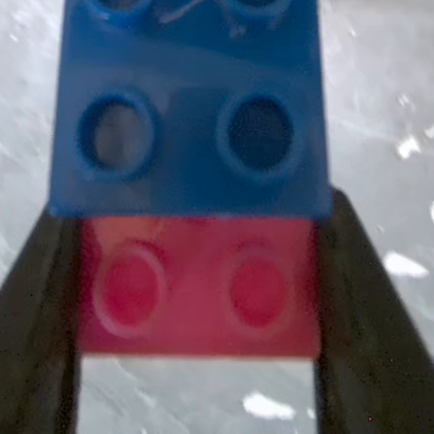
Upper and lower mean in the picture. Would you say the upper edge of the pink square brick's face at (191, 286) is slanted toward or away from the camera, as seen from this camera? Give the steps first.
Normal (right, down, forward): x=0.00, y=0.35, z=-0.94
Result: Toward.
